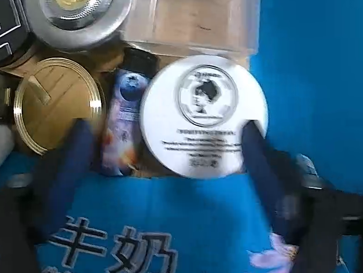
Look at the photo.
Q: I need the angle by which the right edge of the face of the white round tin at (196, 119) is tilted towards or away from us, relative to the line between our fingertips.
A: 5° towards us
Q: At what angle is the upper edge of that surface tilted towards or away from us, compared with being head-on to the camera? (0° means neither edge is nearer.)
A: 2° towards us
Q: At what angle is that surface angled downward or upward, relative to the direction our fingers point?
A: 27° upward
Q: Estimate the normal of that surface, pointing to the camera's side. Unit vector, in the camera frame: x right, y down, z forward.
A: x=-0.02, y=0.09, z=-1.00
